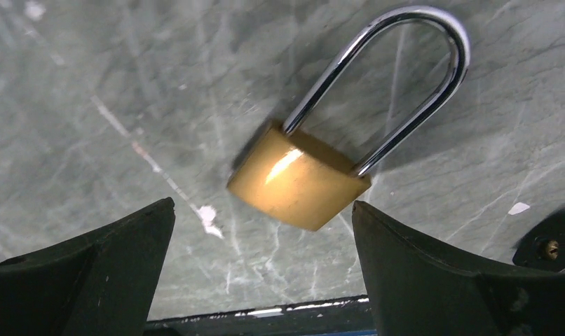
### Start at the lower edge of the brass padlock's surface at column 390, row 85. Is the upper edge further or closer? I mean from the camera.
Closer.

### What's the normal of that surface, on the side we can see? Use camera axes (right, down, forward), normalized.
x=-0.07, y=0.66, z=-0.75

